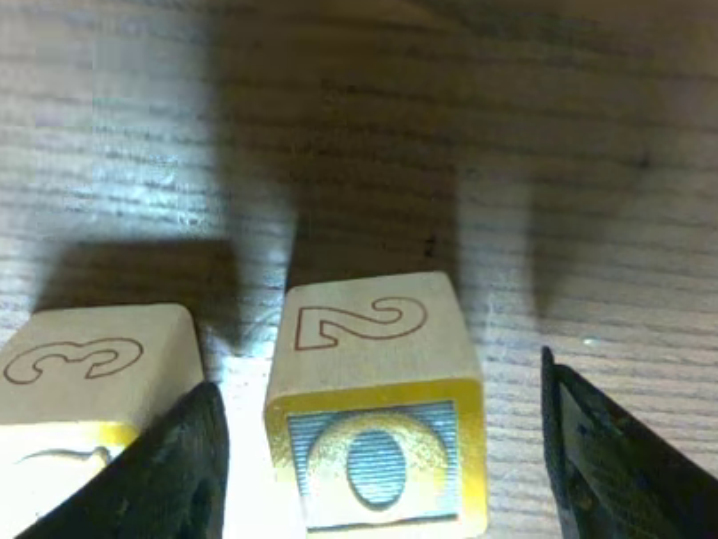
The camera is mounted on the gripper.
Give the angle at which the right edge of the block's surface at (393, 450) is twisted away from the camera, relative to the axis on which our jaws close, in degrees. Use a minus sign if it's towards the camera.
3
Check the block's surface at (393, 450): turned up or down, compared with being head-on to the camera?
Down.
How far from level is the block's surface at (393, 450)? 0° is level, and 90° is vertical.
6 deg.
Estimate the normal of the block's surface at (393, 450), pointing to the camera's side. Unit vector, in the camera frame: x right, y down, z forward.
x=0.02, y=0.35, z=-0.94
